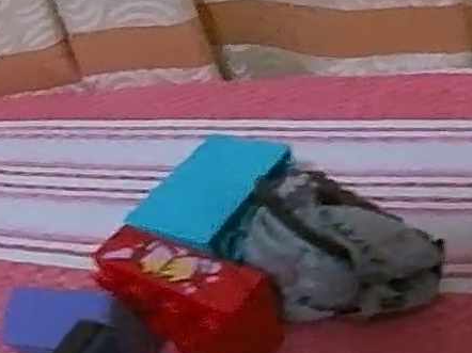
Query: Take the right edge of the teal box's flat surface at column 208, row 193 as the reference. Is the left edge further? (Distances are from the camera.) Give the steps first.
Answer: Normal (right, down, forward): [-0.20, -0.81, -0.55]
Result: Yes
